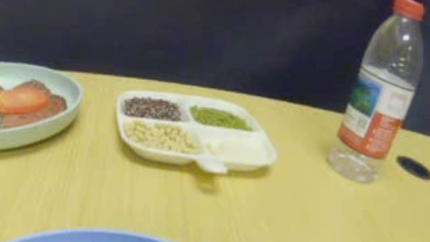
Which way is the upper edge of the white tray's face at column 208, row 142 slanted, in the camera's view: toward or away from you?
Away from me

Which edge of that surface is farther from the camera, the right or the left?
The right edge

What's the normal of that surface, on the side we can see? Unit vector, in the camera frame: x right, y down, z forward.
[0.24, -0.90, -0.37]

